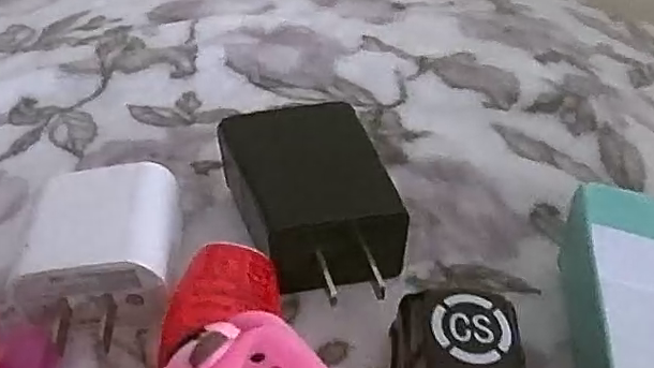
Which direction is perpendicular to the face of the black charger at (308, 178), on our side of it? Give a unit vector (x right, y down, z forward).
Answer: (0.05, -0.74, -0.67)
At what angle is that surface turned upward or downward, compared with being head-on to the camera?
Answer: up by 48 degrees
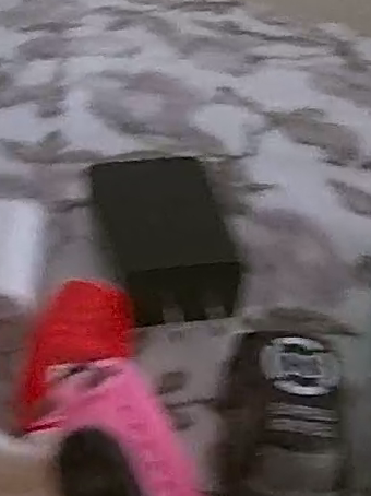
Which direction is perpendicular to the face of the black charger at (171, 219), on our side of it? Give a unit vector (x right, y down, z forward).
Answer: (0.12, -0.69, -0.71)
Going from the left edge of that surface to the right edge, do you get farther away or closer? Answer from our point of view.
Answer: farther away
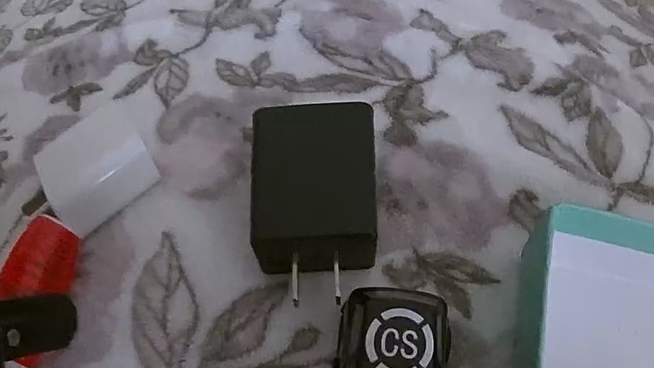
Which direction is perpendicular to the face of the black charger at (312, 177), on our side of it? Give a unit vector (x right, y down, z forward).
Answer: (-0.02, -0.53, -0.85)
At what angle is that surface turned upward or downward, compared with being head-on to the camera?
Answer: up by 33 degrees
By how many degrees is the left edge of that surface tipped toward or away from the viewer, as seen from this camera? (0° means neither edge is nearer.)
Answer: away by 3 degrees
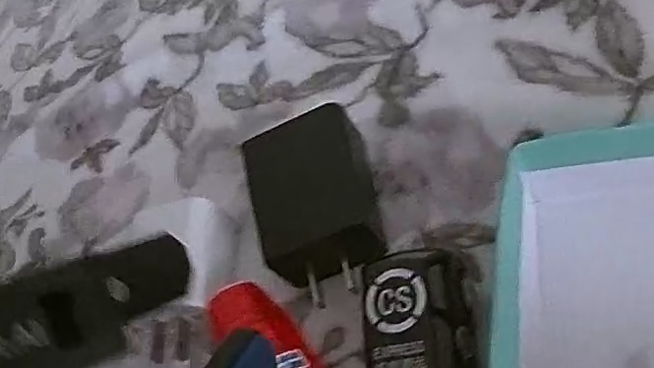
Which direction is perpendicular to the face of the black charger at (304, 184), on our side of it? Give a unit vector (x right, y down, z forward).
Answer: (-0.38, -0.44, -0.81)
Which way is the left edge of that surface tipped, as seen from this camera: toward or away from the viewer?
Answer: away
